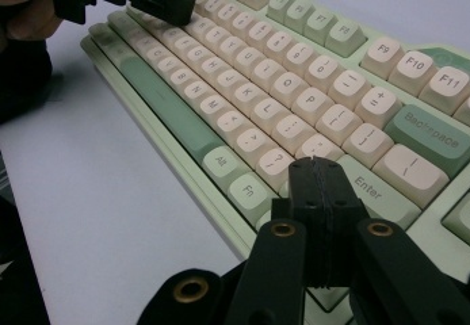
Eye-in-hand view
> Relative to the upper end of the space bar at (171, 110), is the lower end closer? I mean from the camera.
Yes
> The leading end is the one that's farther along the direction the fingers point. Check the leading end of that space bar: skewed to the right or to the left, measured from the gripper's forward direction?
To the left
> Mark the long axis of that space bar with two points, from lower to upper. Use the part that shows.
(210, 154) and (125, 59)
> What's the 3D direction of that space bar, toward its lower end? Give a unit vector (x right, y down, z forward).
x=0.54, y=0.58, z=-0.61
